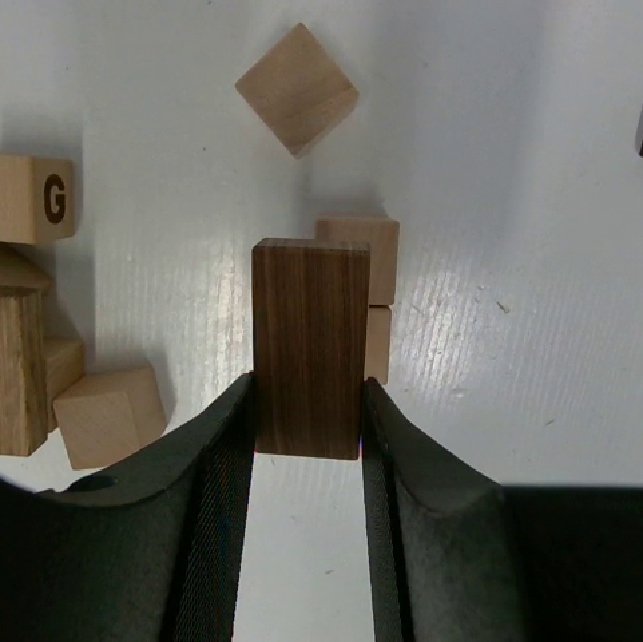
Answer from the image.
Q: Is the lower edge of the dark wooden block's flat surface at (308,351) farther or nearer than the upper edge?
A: Farther
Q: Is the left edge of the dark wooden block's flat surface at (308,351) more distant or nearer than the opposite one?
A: More distant
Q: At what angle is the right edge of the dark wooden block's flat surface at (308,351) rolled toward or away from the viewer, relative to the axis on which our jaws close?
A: Toward by 5 degrees
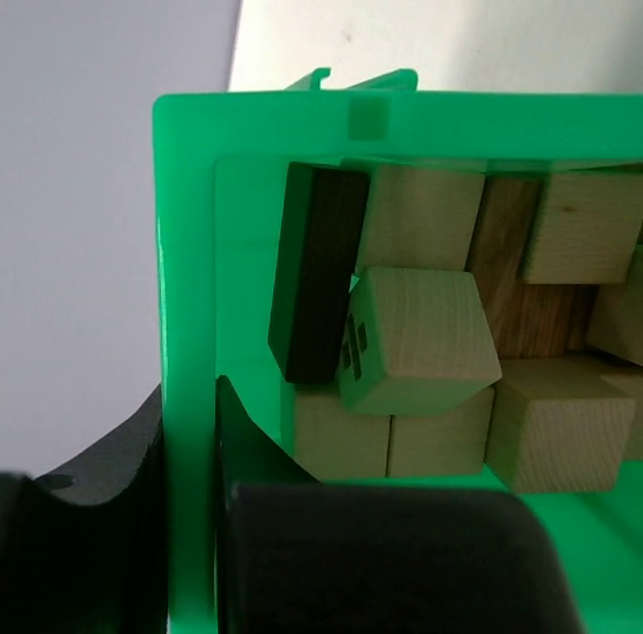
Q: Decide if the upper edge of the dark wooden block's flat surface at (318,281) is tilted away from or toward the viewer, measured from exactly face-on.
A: Toward
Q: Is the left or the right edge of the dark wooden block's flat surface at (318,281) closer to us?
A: Left
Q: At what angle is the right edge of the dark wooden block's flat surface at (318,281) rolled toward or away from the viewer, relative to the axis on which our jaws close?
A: Away by 5 degrees
